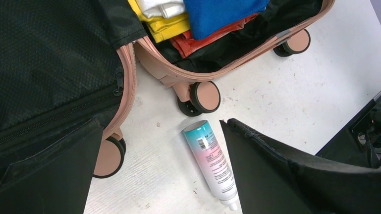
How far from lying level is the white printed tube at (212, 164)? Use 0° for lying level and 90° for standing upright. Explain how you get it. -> Ends: lower (233, 210); upper (194, 123)
Axis, upper to lower (right, down, forward): [0.41, 0.91, 0.12]
Up: [0.43, -0.08, -0.90]
Result: 0 degrees.
